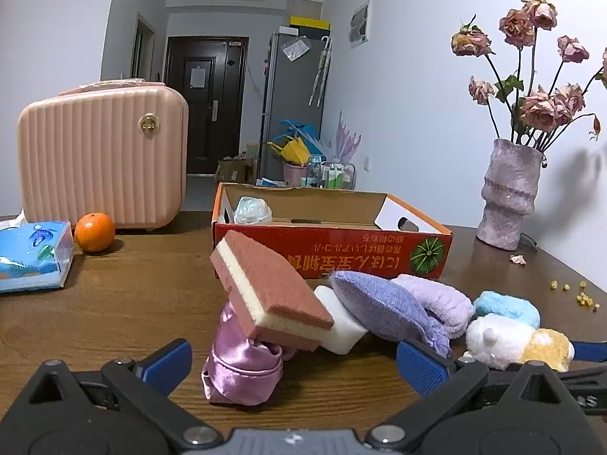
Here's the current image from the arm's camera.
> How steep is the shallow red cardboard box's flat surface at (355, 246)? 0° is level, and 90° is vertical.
89°.
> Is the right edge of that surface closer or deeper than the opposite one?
Deeper.
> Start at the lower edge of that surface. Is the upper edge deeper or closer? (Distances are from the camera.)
Closer.
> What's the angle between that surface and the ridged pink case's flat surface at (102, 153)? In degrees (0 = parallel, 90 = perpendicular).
3°.
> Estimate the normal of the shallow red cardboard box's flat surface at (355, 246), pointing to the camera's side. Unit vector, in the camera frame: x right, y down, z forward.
(0.20, 0.38, -0.90)
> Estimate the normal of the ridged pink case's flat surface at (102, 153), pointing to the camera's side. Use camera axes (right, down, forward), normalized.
(0.24, 0.34, -0.91)
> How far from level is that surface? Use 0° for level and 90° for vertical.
89°.
